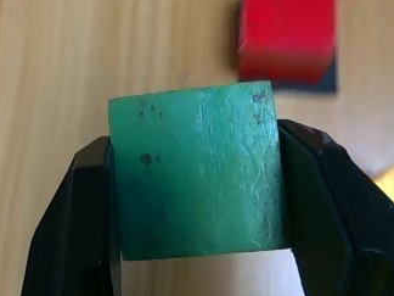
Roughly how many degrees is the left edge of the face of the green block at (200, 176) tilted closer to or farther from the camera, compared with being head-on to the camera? 1° closer
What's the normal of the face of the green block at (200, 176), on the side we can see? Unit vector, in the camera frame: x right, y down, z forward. x=0.01, y=-0.03, z=-1.00
